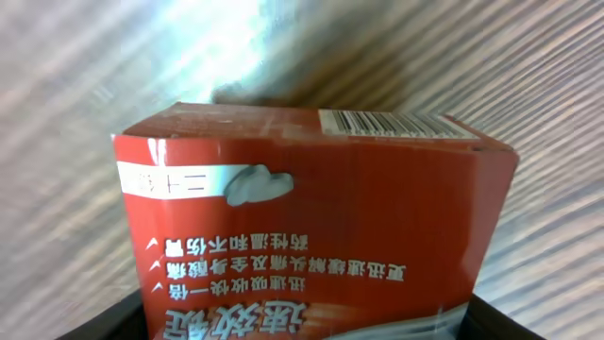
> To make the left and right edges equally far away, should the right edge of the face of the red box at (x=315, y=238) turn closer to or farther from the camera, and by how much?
Turn it closer to the camera by 6°.
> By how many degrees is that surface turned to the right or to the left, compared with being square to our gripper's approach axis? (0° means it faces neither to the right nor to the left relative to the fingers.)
Right by 3°.
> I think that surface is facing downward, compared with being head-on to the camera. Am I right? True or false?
True.
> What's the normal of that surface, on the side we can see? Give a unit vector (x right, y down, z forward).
x=0.05, y=0.30, z=-0.95
